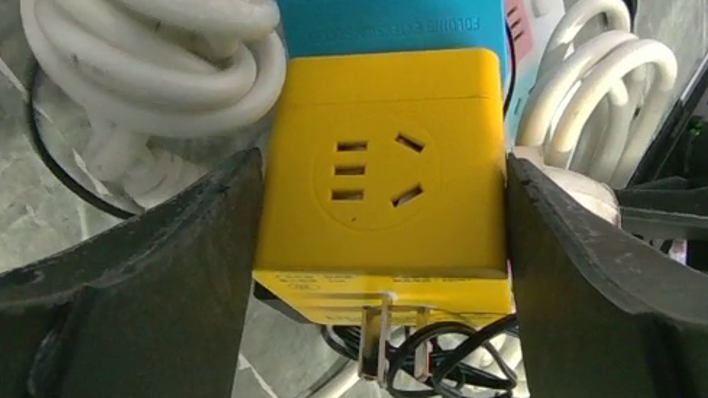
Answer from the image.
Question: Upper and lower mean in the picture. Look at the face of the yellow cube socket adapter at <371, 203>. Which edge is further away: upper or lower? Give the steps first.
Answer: Normal (right, down, forward): [-0.13, -0.30, -0.94]
Result: Upper.

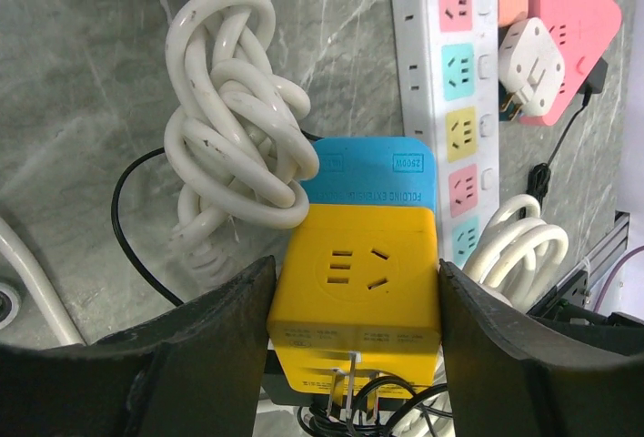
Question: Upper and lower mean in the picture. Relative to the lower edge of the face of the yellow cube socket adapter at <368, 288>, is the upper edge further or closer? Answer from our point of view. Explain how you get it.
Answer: Normal (right, down, forward): [-0.09, -0.68, -0.72]
Result: Further.

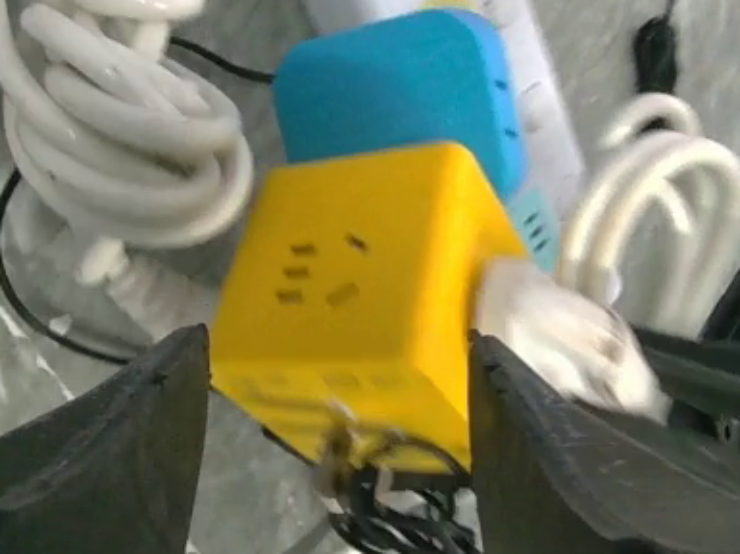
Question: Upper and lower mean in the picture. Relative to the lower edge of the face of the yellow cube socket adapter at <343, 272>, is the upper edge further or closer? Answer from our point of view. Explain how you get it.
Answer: Normal (right, down, forward): [-0.35, -0.50, -0.79]
Result: Further.

